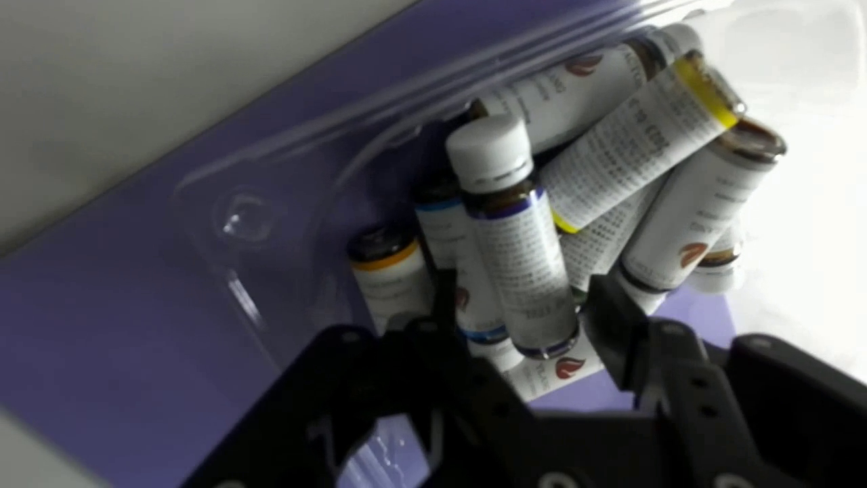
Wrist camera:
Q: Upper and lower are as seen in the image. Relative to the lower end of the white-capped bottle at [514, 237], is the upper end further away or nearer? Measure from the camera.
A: nearer
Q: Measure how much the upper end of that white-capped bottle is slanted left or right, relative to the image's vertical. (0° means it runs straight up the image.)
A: 15 degrees left
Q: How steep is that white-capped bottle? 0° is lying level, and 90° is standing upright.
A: 0 degrees
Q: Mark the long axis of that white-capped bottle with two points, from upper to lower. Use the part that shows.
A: [482, 117] and [547, 357]
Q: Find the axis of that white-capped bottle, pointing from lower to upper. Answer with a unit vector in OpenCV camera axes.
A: x=-0.30, y=-0.85, z=-0.44
